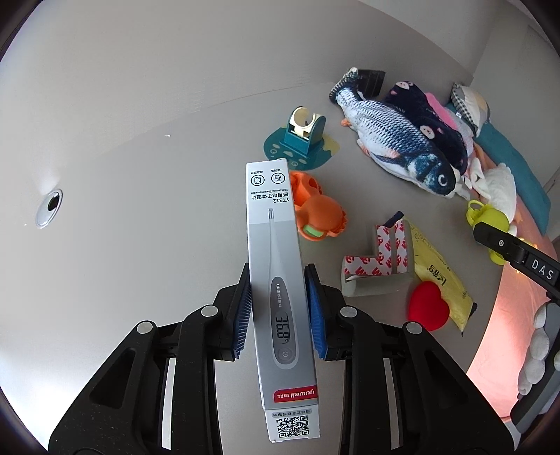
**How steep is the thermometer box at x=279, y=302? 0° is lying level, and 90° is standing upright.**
5 degrees

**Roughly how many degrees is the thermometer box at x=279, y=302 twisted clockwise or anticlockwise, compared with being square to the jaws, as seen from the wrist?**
7 degrees anticlockwise

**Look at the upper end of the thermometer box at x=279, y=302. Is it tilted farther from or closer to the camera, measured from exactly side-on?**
farther

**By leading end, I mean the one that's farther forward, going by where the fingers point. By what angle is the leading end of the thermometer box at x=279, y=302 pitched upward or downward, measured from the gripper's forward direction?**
48 degrees up

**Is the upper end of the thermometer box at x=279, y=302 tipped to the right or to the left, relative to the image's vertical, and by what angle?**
6 degrees left

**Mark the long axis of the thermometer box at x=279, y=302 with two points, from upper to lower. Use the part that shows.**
x=267, y=159 and x=294, y=440

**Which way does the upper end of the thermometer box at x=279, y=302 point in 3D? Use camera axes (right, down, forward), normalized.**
(-0.09, -0.90, 0.43)

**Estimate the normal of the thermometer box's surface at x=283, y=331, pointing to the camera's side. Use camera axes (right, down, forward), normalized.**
(-0.03, -0.43, -0.90)

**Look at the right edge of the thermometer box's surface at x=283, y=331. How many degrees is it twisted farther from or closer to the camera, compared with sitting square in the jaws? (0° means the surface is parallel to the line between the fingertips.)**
3 degrees closer

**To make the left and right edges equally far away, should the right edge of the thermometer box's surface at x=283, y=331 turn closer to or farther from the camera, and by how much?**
turn it 1 degree farther from the camera

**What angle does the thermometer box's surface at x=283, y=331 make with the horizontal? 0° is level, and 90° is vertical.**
9 degrees

